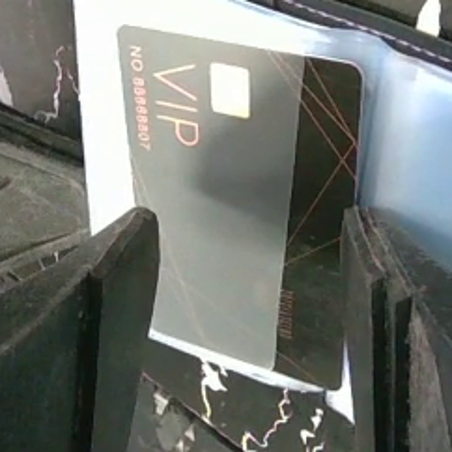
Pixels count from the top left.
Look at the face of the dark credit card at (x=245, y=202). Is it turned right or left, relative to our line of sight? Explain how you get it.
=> Normal (right, down, forward): (-0.46, 0.53, -0.71)
Result: left
